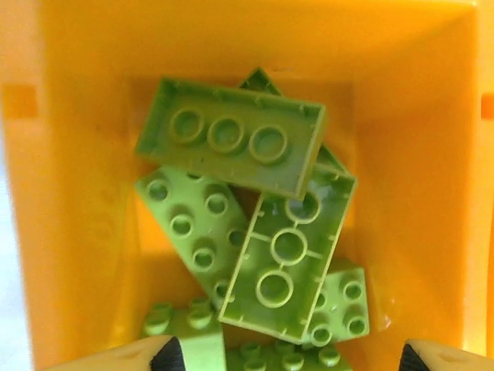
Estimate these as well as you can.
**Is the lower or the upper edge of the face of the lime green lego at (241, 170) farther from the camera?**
Upper

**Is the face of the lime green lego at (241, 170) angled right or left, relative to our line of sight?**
Left

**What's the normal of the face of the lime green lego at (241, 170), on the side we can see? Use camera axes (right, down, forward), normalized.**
[-0.27, -0.23, -0.94]

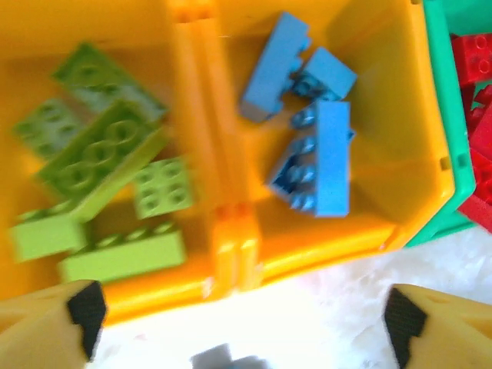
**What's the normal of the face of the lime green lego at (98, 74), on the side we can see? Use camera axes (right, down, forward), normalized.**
[0.10, 0.03, -0.99]

